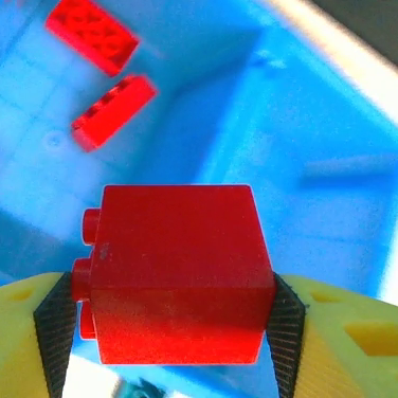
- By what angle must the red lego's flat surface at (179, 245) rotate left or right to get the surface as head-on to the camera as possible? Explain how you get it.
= Normal (right, down, forward): [0.06, -0.71, -0.70]
Result: Turn it left by 3°.
